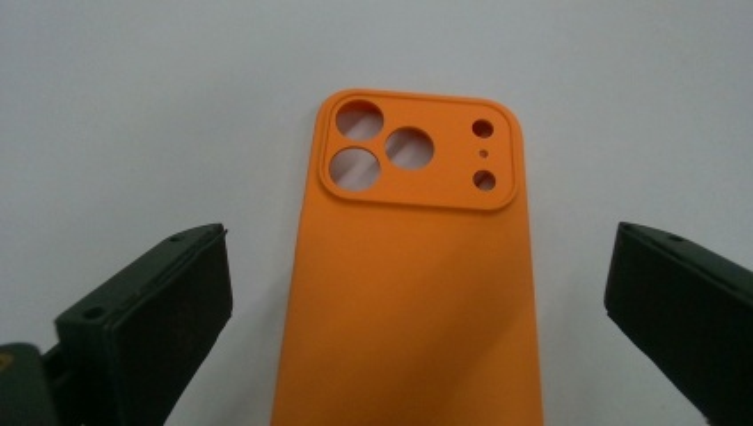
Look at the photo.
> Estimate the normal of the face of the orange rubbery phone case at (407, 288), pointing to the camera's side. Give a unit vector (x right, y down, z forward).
[0.03, -0.34, -0.94]
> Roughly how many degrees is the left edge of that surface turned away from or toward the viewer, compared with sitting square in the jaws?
2° toward
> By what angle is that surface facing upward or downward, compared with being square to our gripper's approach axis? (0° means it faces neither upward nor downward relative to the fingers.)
37° up
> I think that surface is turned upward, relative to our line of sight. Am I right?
yes
